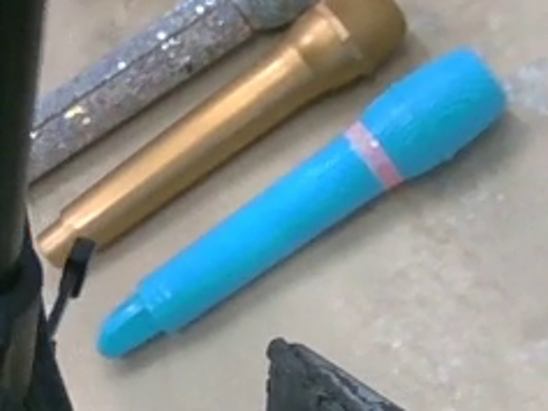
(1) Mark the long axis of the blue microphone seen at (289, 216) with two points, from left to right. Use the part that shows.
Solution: (99, 351) and (490, 71)
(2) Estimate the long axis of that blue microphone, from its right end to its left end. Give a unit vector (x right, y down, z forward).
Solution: (-0.80, 0.59, 0.09)
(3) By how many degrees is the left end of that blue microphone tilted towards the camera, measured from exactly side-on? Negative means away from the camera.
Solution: -5
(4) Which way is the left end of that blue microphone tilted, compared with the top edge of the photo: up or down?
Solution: Down
